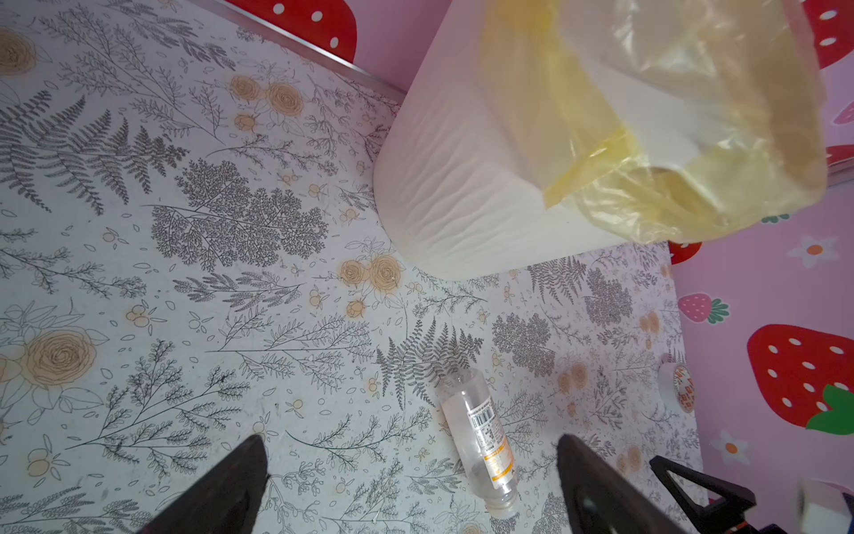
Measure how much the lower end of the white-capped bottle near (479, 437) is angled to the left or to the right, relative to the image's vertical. Right by 19°.
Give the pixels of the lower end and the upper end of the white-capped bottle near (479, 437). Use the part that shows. (507, 517) and (456, 372)
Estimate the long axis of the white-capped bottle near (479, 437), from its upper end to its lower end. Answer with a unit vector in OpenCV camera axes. [0.36, 0.93, 0.00]
